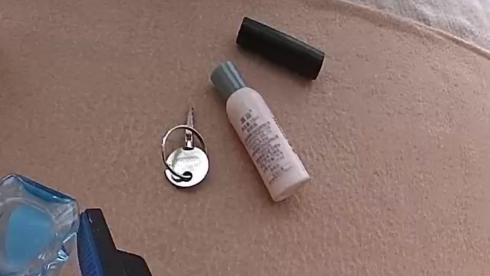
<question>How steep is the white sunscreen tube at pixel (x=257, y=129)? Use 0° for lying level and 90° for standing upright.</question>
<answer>4°.</answer>
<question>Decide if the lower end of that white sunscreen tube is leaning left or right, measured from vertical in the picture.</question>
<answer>Right.</answer>
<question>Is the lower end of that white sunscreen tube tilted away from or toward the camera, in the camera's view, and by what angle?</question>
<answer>22° toward.</answer>
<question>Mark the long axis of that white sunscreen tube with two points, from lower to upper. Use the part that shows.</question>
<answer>(x=291, y=194) and (x=218, y=65)</answer>
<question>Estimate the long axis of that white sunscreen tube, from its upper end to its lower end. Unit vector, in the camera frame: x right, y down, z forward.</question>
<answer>(0.47, 0.80, -0.37)</answer>
